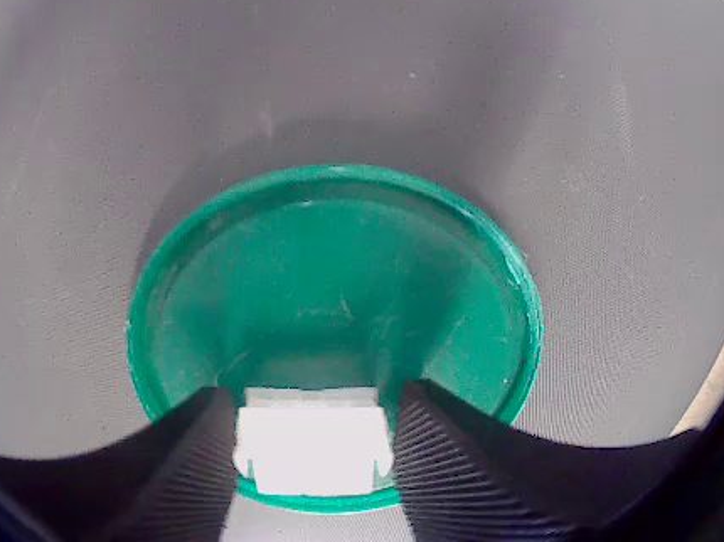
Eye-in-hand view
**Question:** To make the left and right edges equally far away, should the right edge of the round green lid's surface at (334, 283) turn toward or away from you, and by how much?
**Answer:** Turn it 2 deg toward me

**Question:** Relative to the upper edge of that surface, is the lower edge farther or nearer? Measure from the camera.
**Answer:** Farther

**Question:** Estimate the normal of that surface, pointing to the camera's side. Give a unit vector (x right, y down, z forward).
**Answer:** (0.08, 0.24, -0.97)

